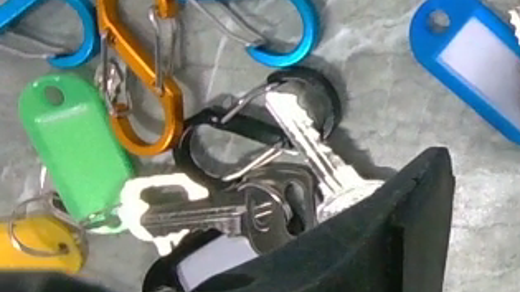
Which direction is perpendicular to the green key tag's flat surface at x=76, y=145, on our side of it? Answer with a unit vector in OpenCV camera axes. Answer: [-0.36, 0.30, -0.88]
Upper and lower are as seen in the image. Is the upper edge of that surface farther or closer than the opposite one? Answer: closer
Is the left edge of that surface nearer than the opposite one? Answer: no
